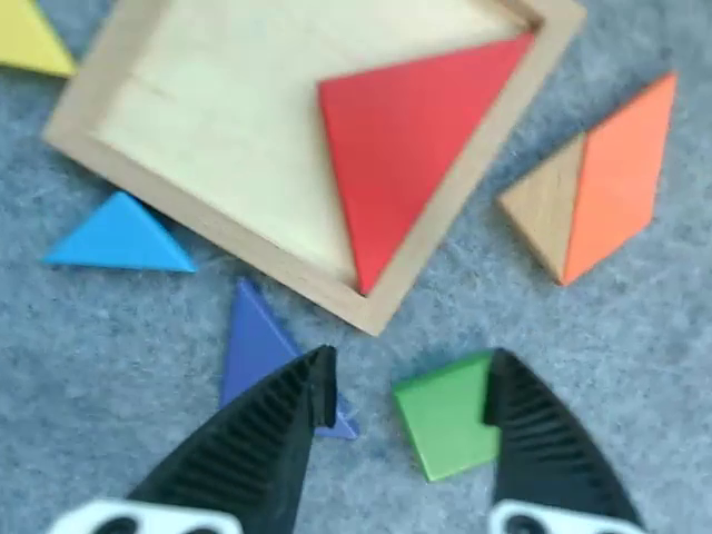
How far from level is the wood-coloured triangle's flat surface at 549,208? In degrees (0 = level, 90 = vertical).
3°
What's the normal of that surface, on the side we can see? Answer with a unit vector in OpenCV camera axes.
[-0.03, 0.09, -1.00]
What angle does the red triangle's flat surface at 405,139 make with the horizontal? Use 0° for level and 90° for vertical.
1°
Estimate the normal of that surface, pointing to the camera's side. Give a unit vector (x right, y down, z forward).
[0.01, 0.11, -0.99]
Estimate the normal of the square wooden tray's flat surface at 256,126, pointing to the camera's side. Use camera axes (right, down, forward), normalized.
[0.00, 0.08, -1.00]
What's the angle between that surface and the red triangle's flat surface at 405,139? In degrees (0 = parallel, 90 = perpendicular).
2°
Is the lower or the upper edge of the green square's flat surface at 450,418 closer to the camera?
the upper edge
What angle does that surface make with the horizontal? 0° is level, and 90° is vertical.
1°
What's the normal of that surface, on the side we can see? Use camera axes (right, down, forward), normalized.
[0.02, 0.11, -0.99]
